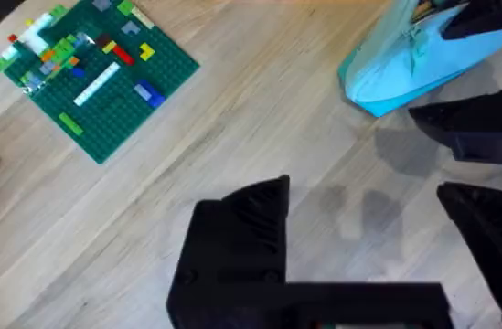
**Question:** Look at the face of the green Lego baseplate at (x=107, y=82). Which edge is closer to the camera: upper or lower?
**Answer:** the lower edge

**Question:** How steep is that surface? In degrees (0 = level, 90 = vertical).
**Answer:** 1 degree

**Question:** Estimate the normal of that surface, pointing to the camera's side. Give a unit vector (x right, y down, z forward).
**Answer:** x=-0.08, y=-0.14, z=-0.99

